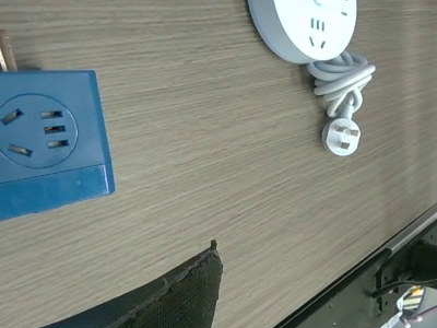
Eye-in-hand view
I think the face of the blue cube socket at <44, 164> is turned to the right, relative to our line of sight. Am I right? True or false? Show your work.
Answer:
Normal (right, down, forward): x=0.60, y=0.10, z=-0.79
Result: true
